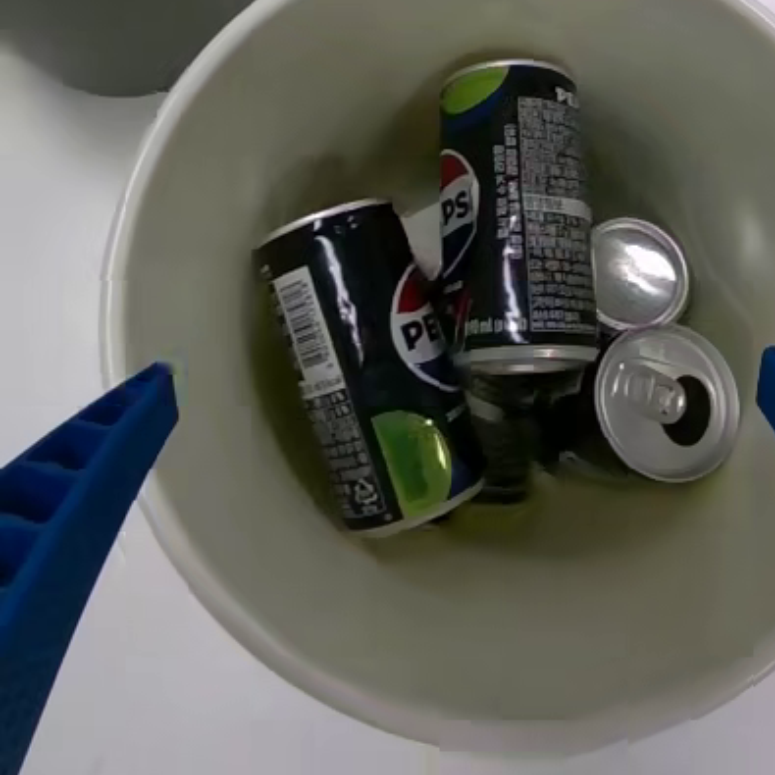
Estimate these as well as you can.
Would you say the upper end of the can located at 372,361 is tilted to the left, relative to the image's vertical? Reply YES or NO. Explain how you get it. Ends: upper 327,209; lower 421,524
Result: YES
